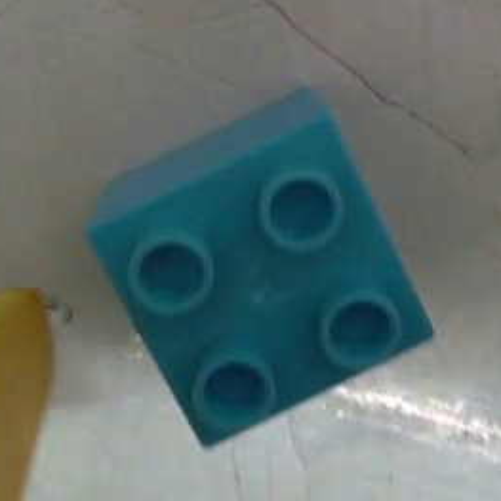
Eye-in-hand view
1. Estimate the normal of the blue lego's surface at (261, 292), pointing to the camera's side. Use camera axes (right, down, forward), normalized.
x=0.05, y=0.36, z=-0.93
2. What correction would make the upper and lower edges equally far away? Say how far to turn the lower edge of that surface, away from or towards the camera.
turn it 24 degrees towards the camera
